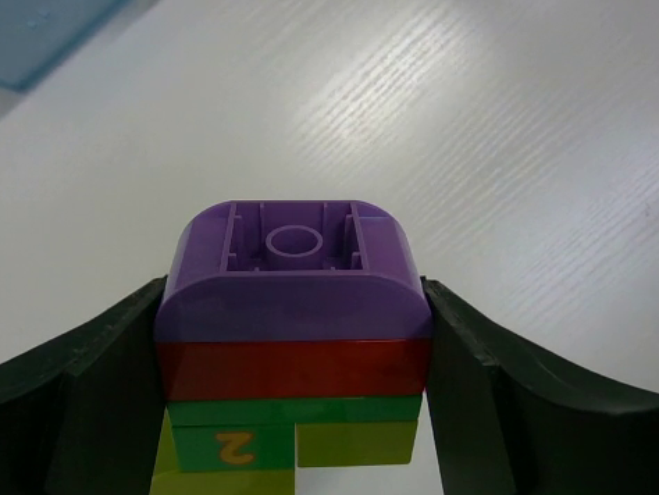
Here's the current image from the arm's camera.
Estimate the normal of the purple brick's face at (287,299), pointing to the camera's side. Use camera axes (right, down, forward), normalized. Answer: x=0.05, y=0.45, z=-0.89
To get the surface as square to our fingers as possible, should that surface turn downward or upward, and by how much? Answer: Turn it 26 degrees down
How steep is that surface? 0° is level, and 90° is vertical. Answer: 20 degrees
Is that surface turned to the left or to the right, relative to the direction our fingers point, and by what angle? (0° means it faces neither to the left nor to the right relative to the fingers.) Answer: 2 degrees right
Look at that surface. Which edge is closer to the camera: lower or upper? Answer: Upper
